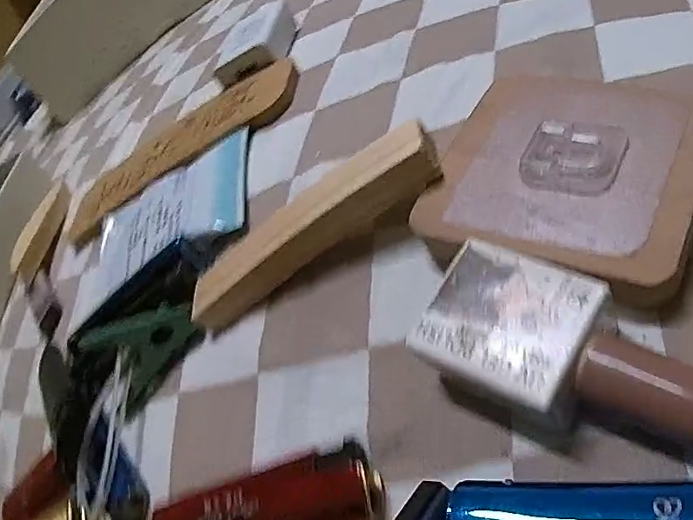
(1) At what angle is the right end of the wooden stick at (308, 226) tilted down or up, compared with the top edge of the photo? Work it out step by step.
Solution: Ends: right (432, 142); left (193, 321)
Result: up by 37°
